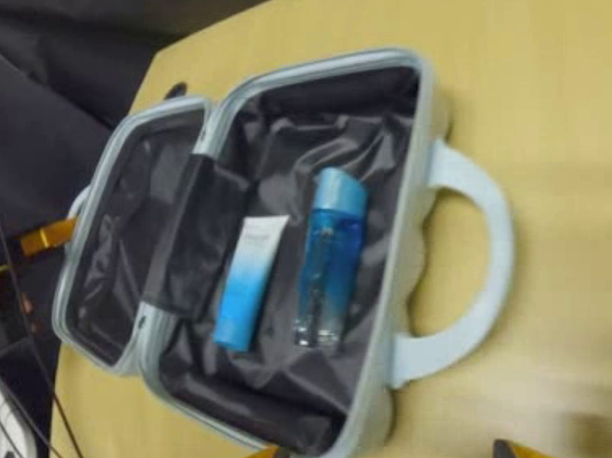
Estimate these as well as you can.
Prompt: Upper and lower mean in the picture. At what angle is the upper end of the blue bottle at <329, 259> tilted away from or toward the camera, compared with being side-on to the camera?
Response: Away by 5 degrees.

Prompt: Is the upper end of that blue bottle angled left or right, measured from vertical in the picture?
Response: Right.

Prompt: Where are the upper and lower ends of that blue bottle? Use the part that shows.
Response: <343, 170> and <316, 348>

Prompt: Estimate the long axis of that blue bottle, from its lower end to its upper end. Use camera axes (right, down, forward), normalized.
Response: [0.15, -0.98, 0.15]

